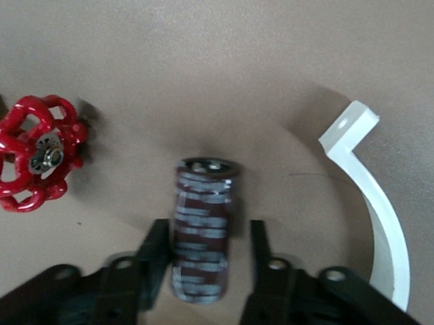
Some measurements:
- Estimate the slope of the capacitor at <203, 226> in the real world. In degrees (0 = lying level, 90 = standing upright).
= 4 degrees.
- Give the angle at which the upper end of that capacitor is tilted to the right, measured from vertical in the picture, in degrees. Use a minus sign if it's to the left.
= 7
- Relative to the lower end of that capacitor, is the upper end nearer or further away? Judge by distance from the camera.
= Nearer.
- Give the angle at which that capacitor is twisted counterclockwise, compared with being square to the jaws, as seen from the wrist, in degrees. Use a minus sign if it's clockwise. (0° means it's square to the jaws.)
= -8
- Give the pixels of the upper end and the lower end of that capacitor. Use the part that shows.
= <211, 157> and <194, 303>
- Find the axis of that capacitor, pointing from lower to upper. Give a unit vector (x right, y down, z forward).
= (0.12, -0.97, -0.22)
